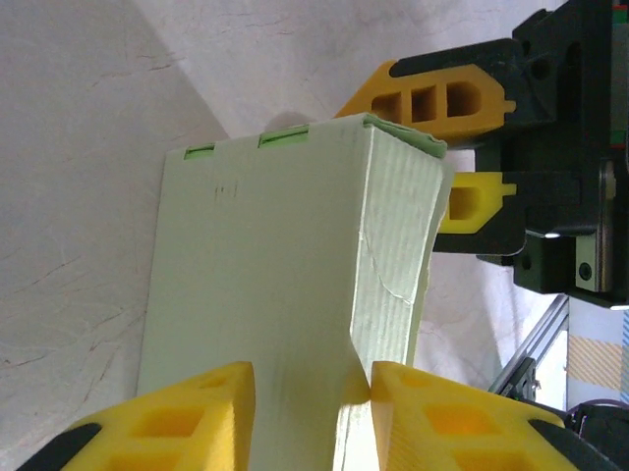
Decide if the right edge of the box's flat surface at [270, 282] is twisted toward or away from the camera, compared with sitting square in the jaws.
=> toward the camera
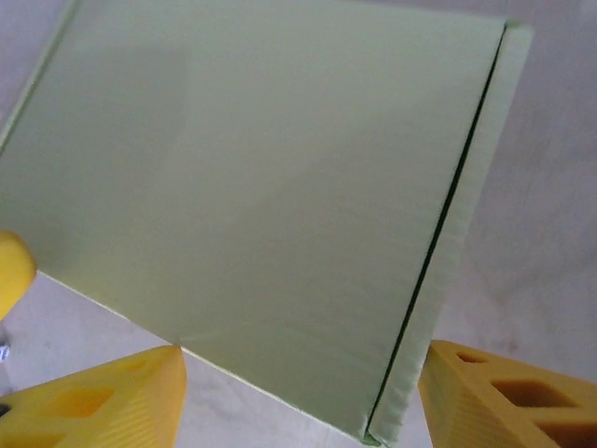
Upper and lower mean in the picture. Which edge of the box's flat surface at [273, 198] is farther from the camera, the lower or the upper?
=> the upper edge
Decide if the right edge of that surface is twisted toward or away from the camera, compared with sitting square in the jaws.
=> toward the camera
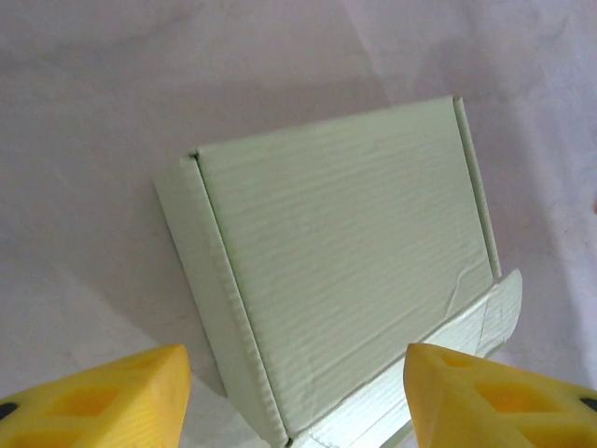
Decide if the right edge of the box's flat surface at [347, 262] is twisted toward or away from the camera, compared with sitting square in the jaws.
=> away from the camera
